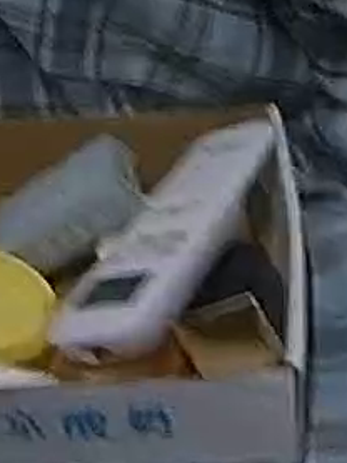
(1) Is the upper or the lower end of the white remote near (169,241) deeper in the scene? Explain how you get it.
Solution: Ends: upper (257,113); lower (79,365)
Axis, lower to upper (right, down, forward): x=0.38, y=-0.55, z=0.74
Result: Upper.
